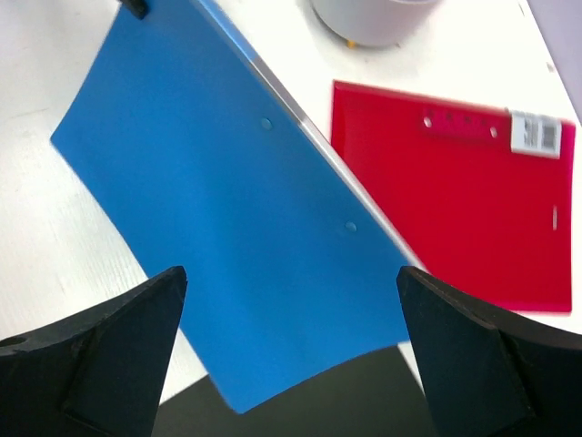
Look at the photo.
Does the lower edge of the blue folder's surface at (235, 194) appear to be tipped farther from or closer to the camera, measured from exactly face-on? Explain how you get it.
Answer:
Normal (right, down, forward): (-0.48, 0.38, -0.79)
Result: farther
